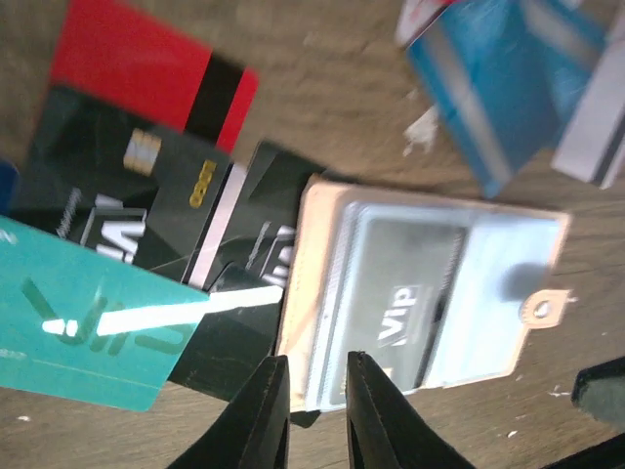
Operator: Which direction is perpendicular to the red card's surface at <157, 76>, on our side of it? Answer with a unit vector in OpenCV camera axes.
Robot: (0.38, 0.28, -0.88)
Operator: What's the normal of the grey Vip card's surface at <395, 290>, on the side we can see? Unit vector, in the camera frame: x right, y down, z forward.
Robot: (0.39, 0.31, -0.87)
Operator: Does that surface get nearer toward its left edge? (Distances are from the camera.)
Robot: yes
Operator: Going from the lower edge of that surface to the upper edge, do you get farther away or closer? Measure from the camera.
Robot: closer
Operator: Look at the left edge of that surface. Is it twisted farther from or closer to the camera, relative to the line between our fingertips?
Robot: closer
